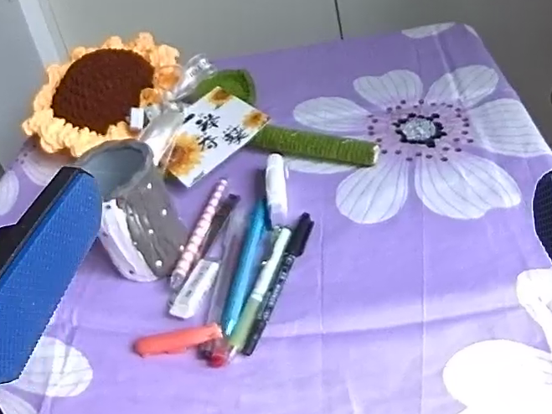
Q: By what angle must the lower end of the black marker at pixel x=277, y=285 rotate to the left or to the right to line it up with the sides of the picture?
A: Turn it 25° right
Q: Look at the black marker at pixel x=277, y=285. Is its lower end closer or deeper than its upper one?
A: Closer
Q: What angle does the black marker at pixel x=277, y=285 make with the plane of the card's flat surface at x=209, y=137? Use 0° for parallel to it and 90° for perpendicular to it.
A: 9°
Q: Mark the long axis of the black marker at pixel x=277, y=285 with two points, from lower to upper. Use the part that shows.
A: x=244, y=355 and x=309, y=214
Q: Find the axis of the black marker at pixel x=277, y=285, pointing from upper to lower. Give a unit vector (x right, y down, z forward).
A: x=-0.35, y=0.70, z=-0.62
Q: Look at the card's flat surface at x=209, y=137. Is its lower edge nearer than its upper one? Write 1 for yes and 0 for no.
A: 1
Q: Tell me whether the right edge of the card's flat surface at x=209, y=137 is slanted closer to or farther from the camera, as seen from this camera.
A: Closer
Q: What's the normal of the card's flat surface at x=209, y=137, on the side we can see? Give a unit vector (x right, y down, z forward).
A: x=-0.20, y=-0.58, z=-0.79
